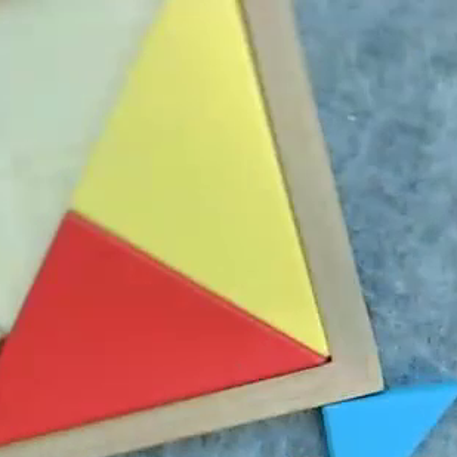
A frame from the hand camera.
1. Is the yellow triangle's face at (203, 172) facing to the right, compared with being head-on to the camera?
no
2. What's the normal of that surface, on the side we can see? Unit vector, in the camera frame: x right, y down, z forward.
x=-0.24, y=0.00, z=-0.97
